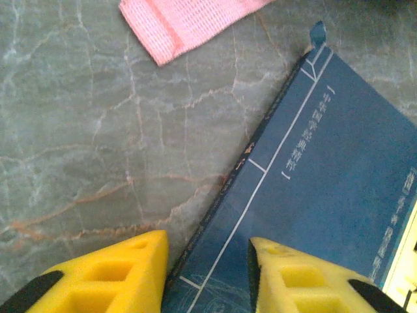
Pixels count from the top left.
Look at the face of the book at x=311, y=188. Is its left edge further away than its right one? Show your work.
Normal (right, down, forward): [0.31, -0.10, -0.95]
Result: no
